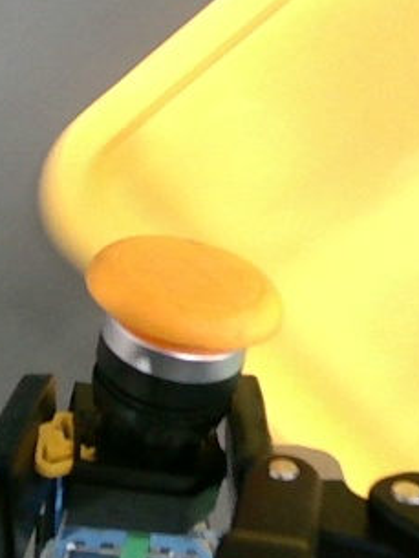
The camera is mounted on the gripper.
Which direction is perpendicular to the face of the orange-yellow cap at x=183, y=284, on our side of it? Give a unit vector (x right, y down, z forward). x=0.20, y=-0.85, z=-0.48
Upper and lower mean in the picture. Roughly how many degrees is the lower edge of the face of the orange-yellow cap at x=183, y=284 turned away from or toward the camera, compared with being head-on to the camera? 60 deg toward the camera.
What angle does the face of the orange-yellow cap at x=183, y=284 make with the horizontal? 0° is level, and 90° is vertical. 87 deg.
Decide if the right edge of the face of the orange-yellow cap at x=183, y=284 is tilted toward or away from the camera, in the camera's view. Away from the camera.
